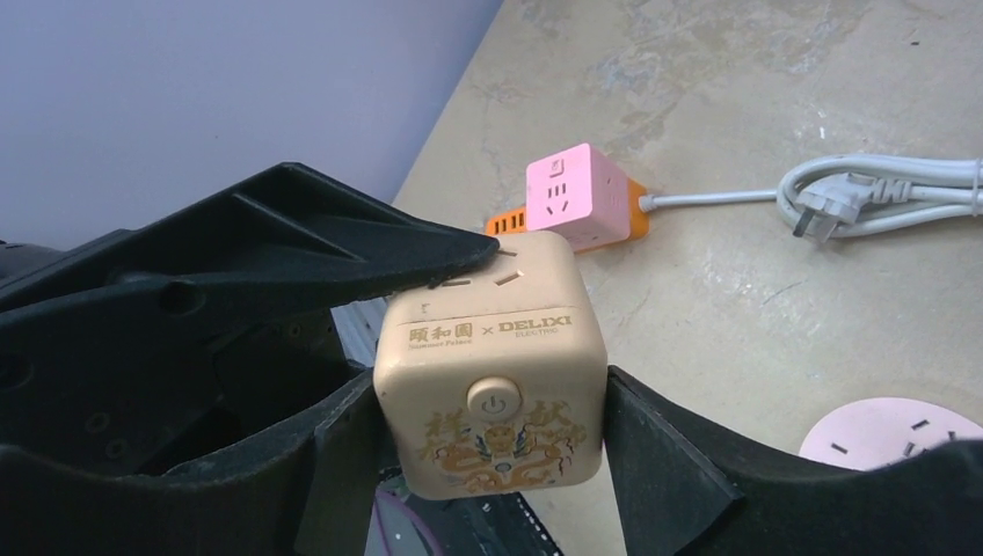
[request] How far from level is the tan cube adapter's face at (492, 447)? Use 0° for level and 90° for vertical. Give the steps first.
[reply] Normal (right, down, forward): (0.03, 0.48, -0.88)
Up: (-0.68, -0.20, -0.71)
Result: 60 degrees.
